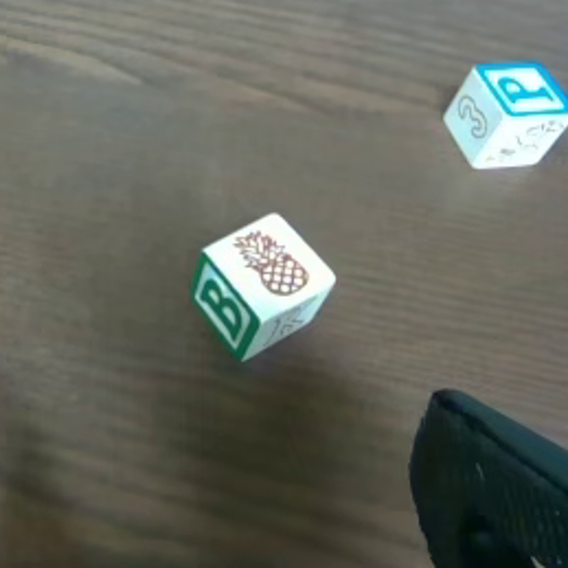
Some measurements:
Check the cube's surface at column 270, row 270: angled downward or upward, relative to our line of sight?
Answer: up
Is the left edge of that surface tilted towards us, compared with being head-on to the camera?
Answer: yes
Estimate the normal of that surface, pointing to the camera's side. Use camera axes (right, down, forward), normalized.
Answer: (0.25, -0.50, -0.83)
